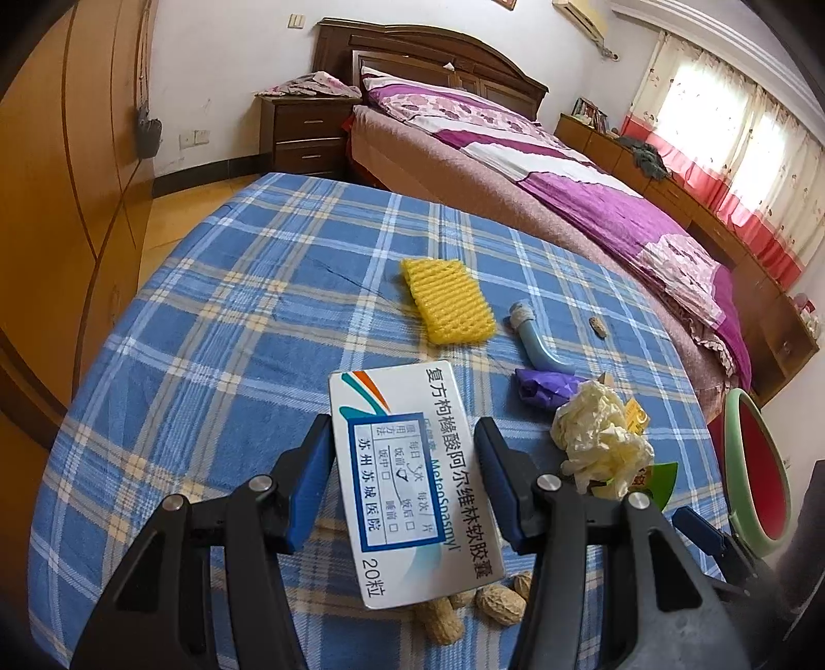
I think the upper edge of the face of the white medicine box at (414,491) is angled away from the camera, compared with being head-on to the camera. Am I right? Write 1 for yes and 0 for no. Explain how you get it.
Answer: Normal (right, down, forward): x=0.12, y=-0.60, z=-0.79
Result: 1
